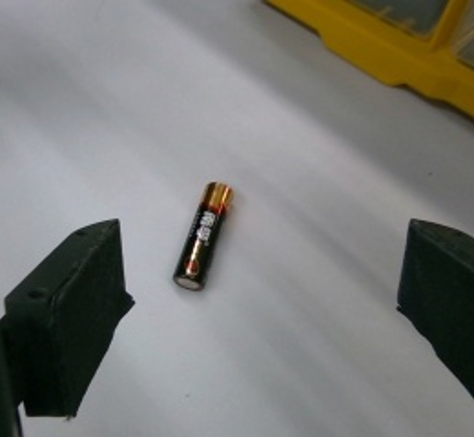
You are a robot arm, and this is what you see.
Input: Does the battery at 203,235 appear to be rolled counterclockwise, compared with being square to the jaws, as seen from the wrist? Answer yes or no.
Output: no
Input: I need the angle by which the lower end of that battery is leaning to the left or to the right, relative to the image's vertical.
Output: 19° to the left
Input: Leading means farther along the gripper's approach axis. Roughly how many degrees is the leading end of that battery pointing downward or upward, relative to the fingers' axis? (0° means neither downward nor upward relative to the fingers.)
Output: 44° upward
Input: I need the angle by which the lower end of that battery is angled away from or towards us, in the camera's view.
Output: 24° towards us
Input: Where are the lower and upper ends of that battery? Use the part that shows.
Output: 185,288 and 221,183
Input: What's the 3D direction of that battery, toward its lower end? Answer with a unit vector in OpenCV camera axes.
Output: [-0.27, 0.85, -0.45]
